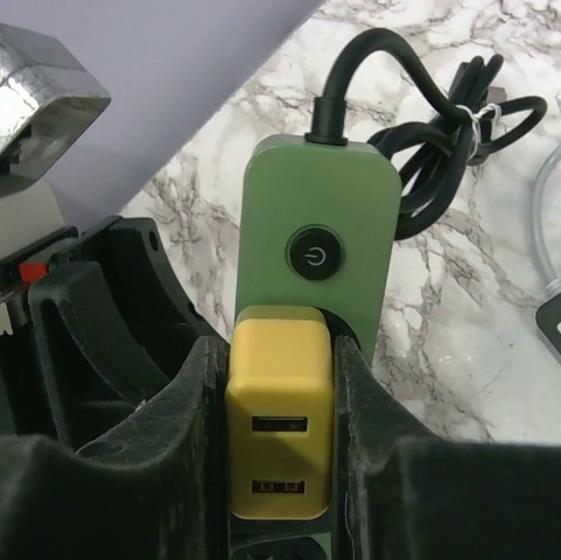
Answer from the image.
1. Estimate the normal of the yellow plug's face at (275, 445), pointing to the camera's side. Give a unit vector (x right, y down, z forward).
(-0.05, 0.33, -0.94)
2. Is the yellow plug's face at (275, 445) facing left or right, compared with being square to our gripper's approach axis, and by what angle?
0 deg
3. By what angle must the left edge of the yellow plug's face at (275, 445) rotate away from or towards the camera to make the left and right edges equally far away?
Turn it 4 deg towards the camera
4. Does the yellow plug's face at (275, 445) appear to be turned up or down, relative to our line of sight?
Down
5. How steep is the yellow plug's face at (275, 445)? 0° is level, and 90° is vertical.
46 deg
